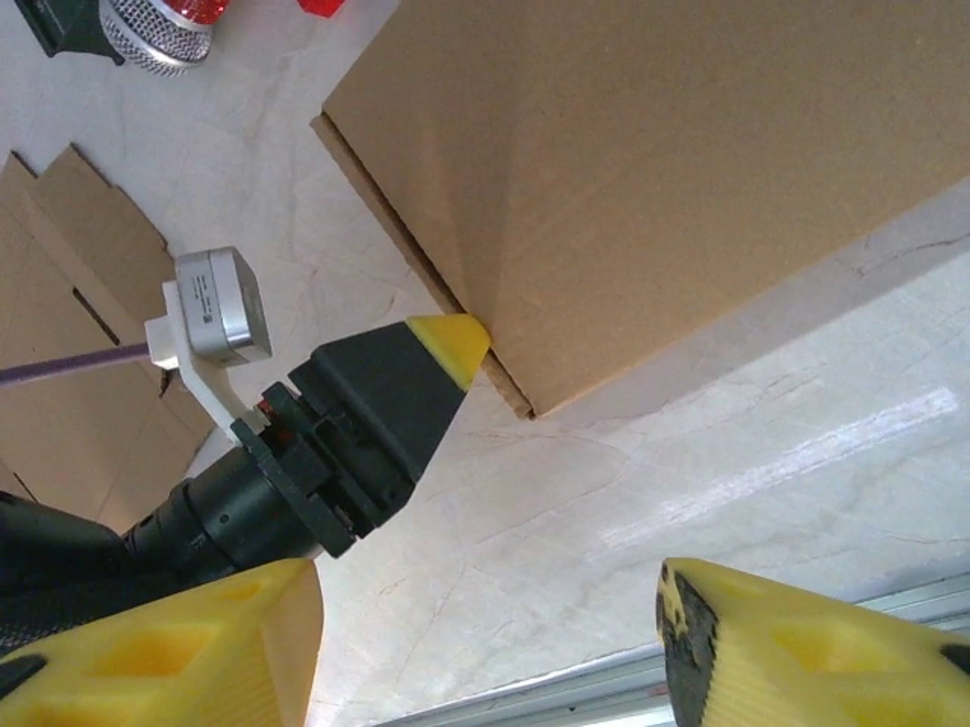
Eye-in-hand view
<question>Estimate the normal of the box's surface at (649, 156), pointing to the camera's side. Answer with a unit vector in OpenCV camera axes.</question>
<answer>[-0.38, 0.26, -0.89]</answer>
